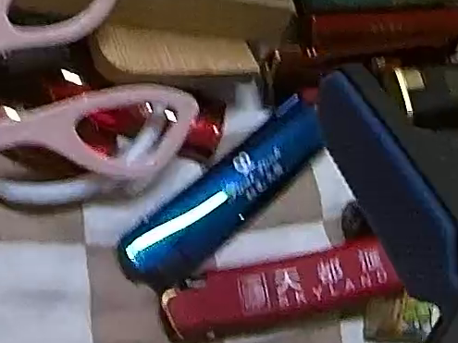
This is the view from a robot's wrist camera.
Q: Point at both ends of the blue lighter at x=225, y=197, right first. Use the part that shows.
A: x=315, y=108 and x=129, y=278
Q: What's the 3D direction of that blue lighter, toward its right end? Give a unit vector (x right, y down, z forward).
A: x=0.67, y=-0.62, z=0.41
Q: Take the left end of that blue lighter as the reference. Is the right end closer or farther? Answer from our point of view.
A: Farther.
